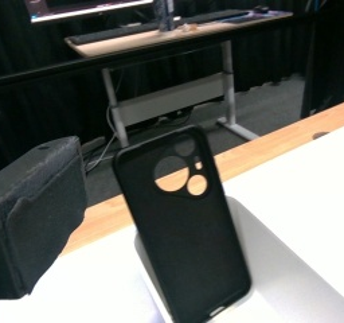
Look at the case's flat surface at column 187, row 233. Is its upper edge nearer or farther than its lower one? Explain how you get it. Normal (right, down, forward): [0.31, 0.08, -0.95]
Result: Nearer
